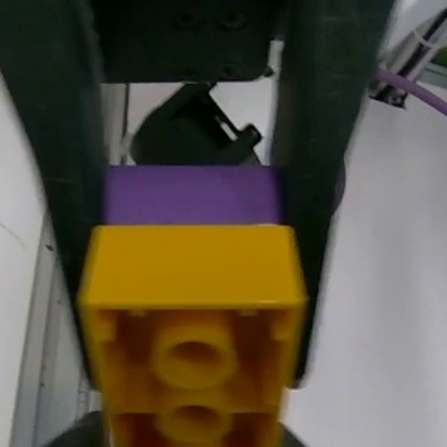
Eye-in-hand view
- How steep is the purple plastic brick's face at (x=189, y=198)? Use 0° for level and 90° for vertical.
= 21 degrees.
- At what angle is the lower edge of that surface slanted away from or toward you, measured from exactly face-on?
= 48 degrees toward me.
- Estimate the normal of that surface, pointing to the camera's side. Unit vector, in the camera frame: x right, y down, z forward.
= [0.01, -0.71, -0.70]
